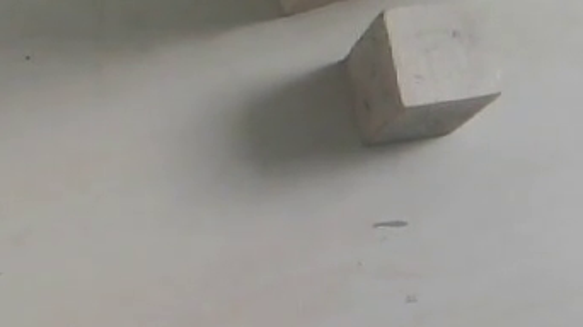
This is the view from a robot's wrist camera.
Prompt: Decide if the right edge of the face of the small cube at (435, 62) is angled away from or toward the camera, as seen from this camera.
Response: away from the camera

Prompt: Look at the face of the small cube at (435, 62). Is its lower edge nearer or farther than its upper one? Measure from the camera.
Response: nearer

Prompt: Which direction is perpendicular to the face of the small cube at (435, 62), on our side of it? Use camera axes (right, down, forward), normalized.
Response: (0.25, -0.35, -0.90)

